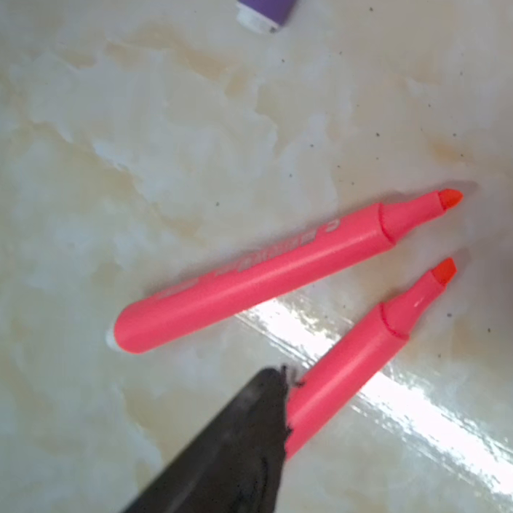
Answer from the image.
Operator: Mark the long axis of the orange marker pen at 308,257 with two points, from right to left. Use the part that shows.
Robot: 462,193 and 108,340
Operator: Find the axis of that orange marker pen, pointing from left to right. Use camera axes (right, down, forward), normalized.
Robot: [0.83, -0.30, -0.47]
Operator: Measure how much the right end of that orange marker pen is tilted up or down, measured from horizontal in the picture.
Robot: 23 degrees up
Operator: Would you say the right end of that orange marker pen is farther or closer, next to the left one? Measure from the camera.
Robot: closer
